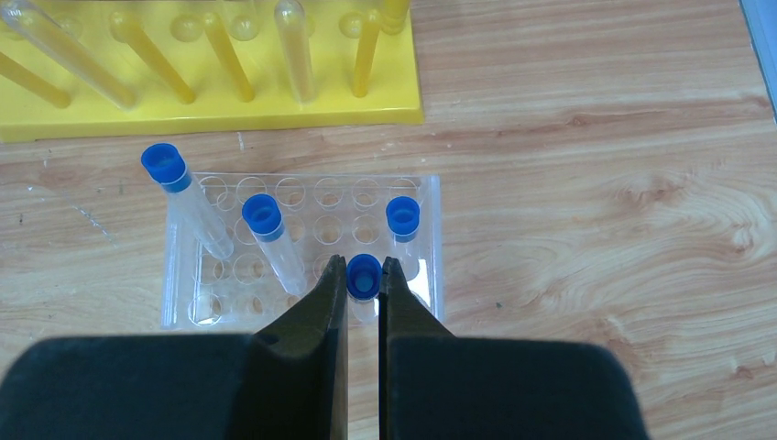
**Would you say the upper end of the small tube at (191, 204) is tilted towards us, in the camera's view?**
Yes

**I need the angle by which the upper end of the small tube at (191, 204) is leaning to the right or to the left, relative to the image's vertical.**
35° left

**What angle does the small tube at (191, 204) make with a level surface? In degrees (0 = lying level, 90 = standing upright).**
71°

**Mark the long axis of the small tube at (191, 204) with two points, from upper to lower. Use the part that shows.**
(151, 146) and (228, 257)

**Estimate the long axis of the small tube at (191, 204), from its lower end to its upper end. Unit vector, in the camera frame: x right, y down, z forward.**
(0.09, -0.46, -0.88)

